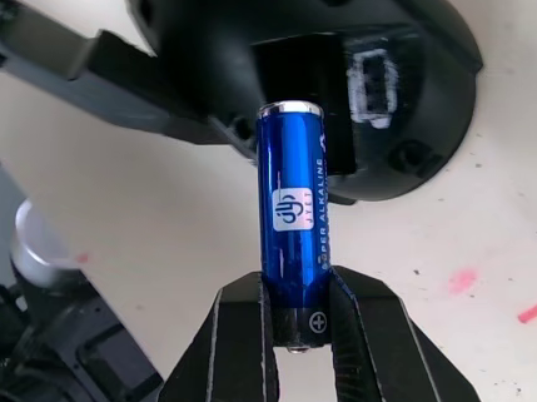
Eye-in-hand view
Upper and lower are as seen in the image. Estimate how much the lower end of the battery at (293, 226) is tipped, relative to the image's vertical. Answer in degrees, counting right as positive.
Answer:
4
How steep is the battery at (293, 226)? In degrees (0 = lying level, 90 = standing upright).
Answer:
25°
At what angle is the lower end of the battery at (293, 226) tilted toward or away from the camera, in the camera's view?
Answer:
Toward by 14°
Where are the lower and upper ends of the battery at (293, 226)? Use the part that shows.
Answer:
(302, 350) and (285, 100)
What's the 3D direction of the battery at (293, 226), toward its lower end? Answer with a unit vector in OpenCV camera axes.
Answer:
(0.06, 0.96, -0.28)
